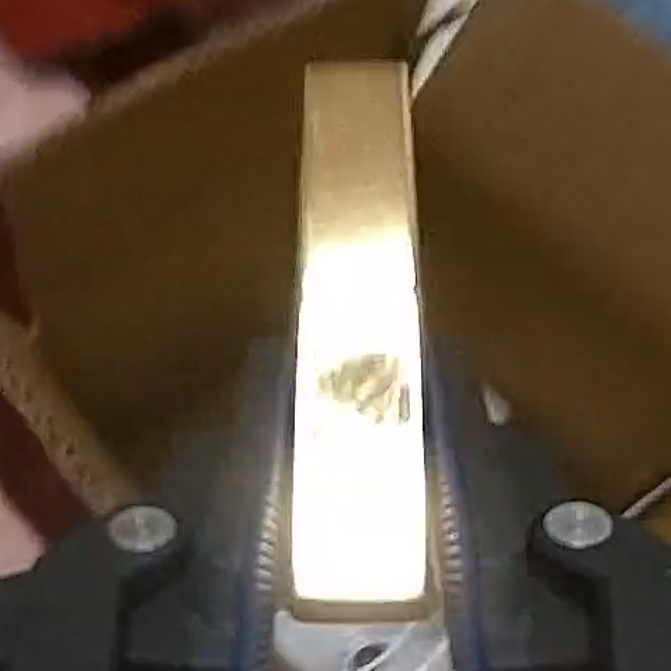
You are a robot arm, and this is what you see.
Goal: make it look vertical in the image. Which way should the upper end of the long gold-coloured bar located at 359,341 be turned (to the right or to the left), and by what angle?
turn it right by 1°
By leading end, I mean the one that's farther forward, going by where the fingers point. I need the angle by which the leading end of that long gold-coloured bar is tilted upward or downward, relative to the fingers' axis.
up by 35°
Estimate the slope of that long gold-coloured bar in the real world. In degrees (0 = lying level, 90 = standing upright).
4°
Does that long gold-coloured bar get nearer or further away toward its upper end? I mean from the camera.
further away
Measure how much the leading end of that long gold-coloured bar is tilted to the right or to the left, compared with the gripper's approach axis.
left by 1°
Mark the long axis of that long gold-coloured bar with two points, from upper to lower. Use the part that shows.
354,63 and 364,617
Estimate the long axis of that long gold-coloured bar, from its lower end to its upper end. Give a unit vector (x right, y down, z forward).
[0.00, -0.90, 0.44]
